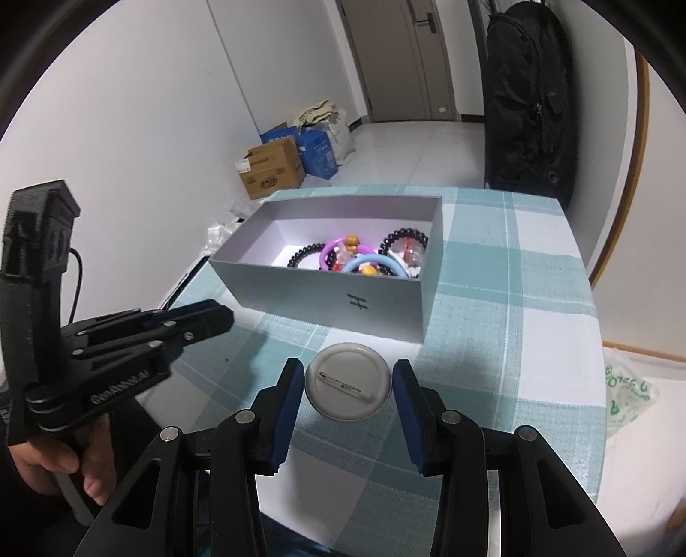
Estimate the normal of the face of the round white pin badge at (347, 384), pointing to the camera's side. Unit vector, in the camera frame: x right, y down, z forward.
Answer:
(-0.03, -0.60, -0.80)
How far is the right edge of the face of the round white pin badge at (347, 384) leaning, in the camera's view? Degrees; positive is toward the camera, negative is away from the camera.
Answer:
1
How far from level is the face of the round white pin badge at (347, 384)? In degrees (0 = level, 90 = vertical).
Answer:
16 deg
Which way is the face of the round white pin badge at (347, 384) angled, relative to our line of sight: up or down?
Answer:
up
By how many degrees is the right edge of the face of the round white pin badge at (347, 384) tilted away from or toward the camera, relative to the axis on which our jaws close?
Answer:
1 deg toward
